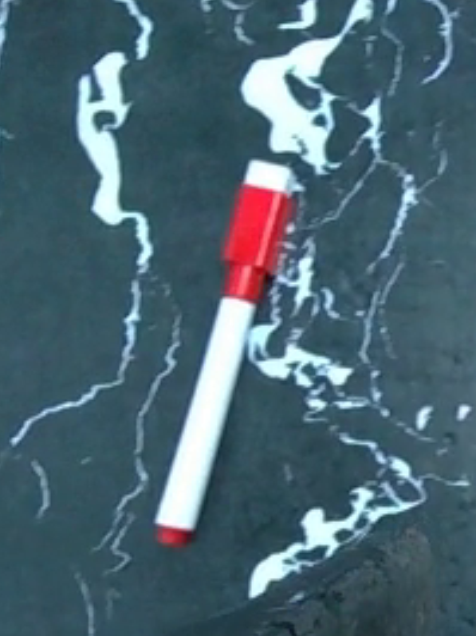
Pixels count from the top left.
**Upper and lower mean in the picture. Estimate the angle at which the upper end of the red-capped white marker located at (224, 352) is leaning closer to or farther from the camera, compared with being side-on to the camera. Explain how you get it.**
Ends: upper (278, 165); lower (170, 545)
Axis, lower to upper (right, down, forward): [0.27, -0.96, 0.09]
Result: 4° farther from the camera

